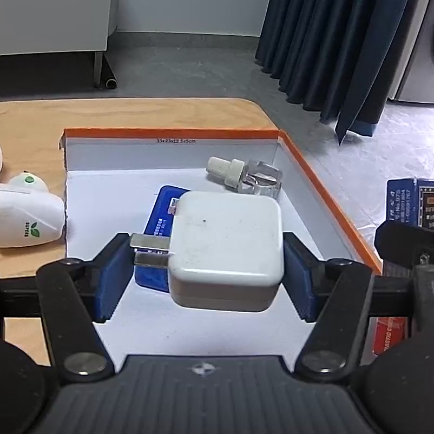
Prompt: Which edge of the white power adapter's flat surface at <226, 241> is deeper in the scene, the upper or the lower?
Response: Upper

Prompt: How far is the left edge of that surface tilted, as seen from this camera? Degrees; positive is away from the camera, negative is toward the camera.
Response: -4

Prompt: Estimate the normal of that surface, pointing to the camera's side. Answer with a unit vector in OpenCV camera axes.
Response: (0.04, -0.65, -0.76)

